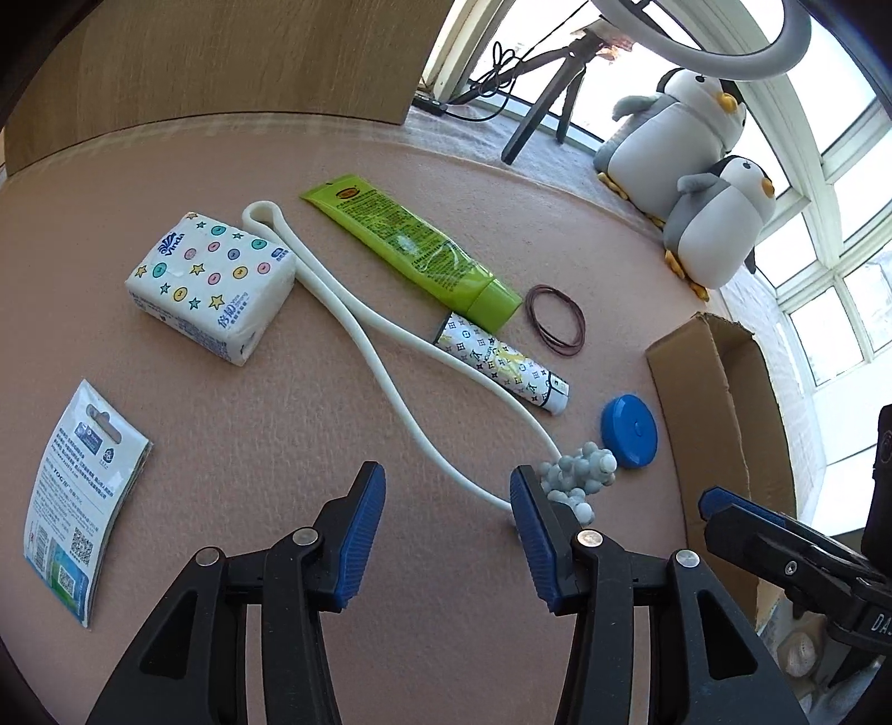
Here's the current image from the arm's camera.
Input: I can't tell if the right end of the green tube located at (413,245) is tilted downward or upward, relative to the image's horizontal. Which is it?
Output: Downward
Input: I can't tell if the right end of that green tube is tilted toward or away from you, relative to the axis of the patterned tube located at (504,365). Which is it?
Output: Toward me
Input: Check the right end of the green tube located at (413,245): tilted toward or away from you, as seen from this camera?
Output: Toward me
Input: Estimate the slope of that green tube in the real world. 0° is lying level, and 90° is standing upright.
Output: 7 degrees
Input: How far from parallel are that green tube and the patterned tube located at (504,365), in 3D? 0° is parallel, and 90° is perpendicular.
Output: 19 degrees
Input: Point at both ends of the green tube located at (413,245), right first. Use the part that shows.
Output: (506,321) and (315,175)
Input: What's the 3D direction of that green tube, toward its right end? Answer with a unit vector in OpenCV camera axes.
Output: x=0.73, y=0.66, z=-0.16
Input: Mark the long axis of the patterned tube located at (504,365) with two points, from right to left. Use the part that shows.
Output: (566,405) and (442,326)
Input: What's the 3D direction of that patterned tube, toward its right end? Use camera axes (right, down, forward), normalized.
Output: x=0.85, y=0.51, z=0.12
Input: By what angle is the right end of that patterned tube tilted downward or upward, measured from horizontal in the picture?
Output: 32 degrees downward
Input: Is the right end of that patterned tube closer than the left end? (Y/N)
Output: N
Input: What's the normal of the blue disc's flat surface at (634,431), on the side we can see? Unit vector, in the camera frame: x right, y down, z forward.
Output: x=0.35, y=-0.41, z=-0.84
